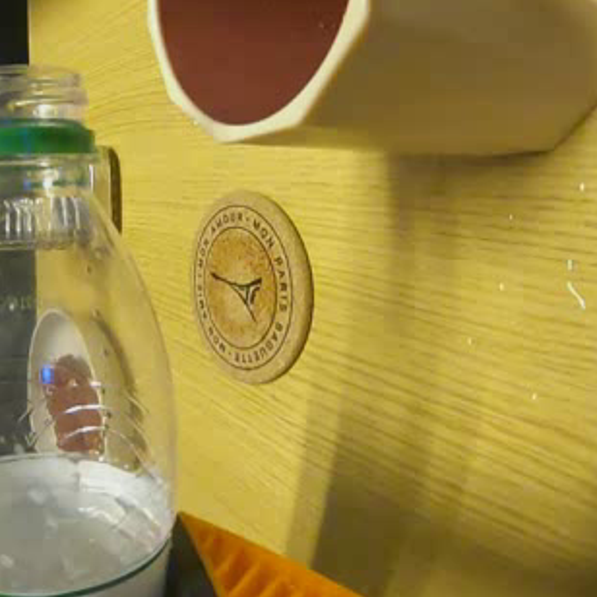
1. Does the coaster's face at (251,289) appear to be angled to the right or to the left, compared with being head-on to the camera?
left
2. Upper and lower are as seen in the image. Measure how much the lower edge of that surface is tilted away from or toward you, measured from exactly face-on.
away by 1 degree
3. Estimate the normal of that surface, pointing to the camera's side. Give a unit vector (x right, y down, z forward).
[-0.77, 0.02, -0.64]
